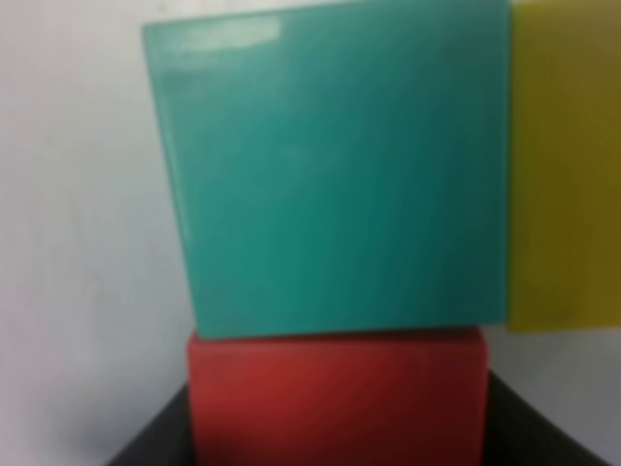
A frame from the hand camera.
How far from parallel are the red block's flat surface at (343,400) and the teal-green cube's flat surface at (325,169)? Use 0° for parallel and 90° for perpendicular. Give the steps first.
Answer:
Normal (right, down, forward): x=-0.01, y=0.33, z=-0.94
Other normal: x=0.02, y=0.33, z=-0.94
Result: 1 degree
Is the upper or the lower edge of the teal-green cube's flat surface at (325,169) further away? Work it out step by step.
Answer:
Normal (right, down, forward): x=0.02, y=0.33, z=-0.94
Result: the lower edge
